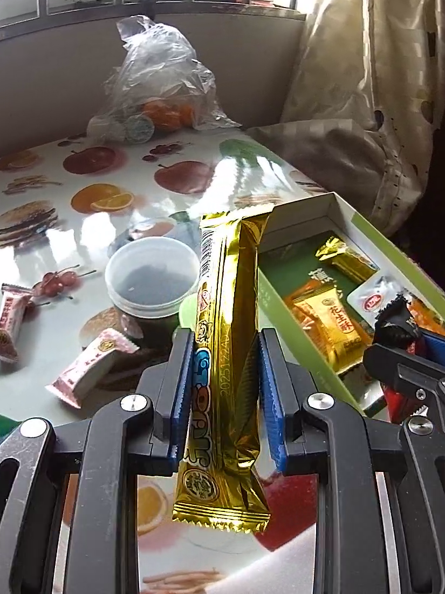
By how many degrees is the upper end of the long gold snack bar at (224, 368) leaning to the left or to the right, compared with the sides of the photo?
to the right by 3 degrees
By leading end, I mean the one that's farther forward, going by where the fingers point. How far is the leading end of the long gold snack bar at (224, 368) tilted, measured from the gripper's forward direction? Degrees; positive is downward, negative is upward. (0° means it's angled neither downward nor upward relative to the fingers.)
-47
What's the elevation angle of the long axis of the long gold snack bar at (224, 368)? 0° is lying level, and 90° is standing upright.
18 degrees
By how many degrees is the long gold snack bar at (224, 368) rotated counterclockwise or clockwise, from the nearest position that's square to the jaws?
clockwise by 4 degrees
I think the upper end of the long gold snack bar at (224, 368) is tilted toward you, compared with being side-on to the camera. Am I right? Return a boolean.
false
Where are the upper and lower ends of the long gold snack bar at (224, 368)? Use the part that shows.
(232, 203) and (214, 530)
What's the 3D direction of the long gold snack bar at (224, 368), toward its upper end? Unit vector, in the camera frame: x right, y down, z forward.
x=0.05, y=-0.94, z=0.34
